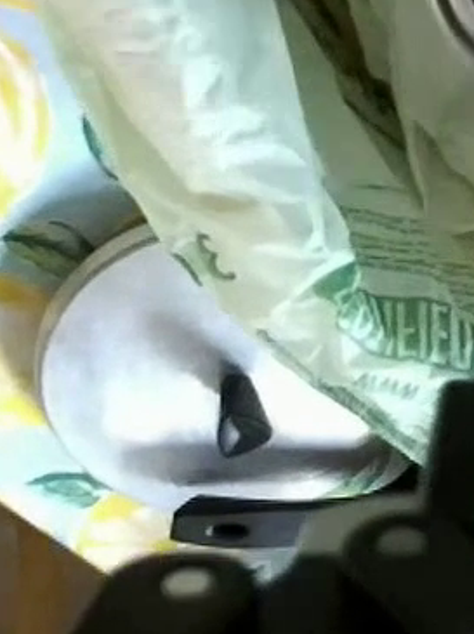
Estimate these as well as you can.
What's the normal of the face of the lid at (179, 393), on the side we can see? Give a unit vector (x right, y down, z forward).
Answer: x=-0.13, y=0.43, z=-0.89
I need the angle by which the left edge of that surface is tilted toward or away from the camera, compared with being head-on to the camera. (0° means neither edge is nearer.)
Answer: away from the camera by 11 degrees
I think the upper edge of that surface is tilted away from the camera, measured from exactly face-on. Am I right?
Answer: no
